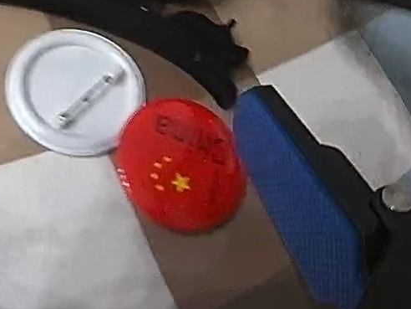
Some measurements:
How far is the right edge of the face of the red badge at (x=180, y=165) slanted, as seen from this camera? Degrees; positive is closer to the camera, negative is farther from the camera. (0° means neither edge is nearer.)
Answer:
-29
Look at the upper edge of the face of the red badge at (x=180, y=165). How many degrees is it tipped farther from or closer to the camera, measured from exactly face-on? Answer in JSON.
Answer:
{"direction": "farther", "degrees": 23}
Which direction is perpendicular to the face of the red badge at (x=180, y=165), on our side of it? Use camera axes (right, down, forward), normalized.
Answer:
x=0.49, y=-0.36, z=-0.79
